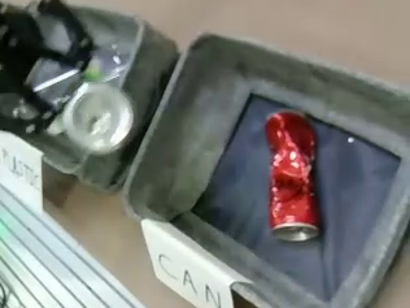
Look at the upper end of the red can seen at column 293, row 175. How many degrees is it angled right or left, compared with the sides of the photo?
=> left by 2°
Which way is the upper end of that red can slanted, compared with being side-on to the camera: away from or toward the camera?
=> away
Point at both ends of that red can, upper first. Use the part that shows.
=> column 289, row 110 and column 293, row 241
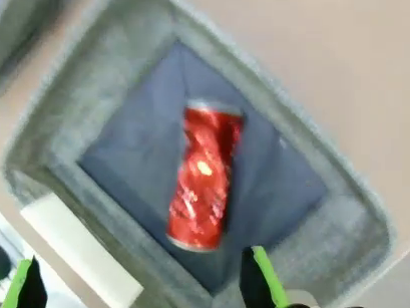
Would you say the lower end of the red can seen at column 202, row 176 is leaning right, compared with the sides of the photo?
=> no
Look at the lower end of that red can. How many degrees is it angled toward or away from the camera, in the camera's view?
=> away by 12°
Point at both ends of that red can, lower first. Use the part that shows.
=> column 189, row 249 and column 214, row 102
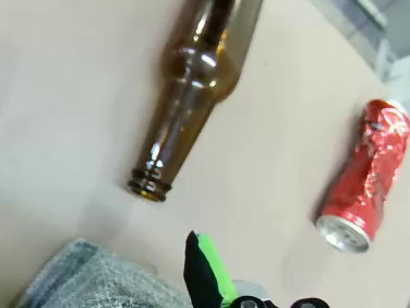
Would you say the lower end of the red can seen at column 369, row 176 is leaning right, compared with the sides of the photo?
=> no
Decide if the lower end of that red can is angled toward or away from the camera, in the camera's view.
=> toward
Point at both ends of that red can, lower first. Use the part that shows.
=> column 335, row 246 and column 395, row 103
